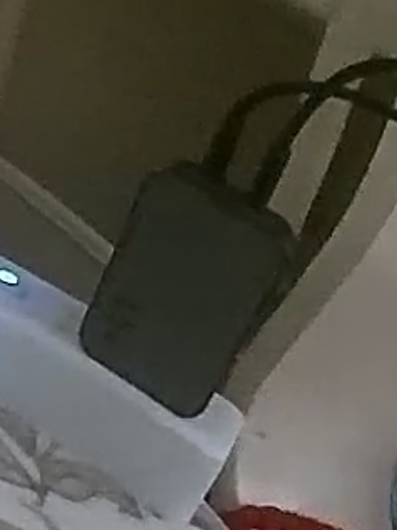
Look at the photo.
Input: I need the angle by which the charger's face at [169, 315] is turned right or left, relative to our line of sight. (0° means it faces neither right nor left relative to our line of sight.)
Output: left by 12°
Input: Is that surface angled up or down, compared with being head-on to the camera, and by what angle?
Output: down by 19°
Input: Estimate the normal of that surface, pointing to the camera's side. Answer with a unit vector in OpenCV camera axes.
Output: x=-0.17, y=0.27, z=-0.95
